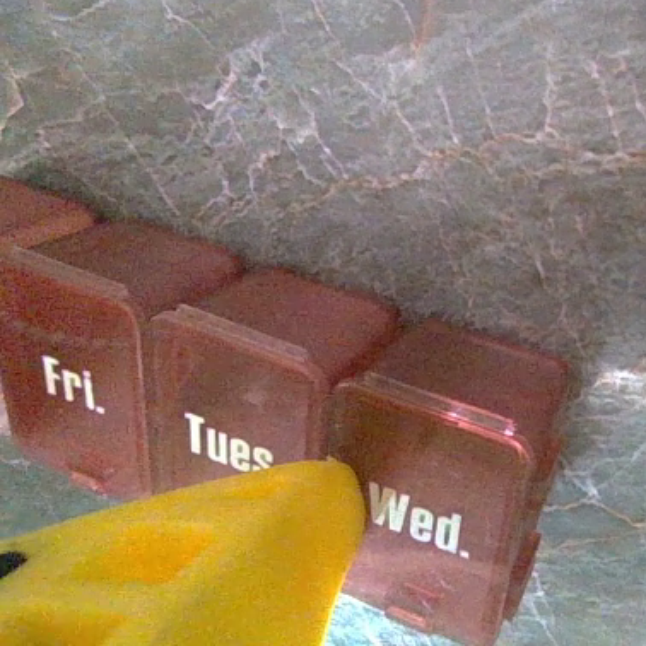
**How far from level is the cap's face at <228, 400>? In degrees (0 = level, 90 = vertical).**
2°

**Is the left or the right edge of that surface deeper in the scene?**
Left

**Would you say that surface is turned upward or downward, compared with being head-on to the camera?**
Down

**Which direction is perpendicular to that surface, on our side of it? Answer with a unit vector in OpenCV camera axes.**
[-0.53, 0.42, -0.74]

